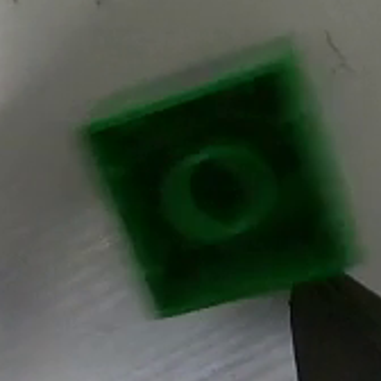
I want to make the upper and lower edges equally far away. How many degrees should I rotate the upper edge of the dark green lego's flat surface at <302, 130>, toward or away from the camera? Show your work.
Normal (right, down, forward): (-0.13, 0.18, -0.98)
Result: Turn it 7 degrees away from the camera

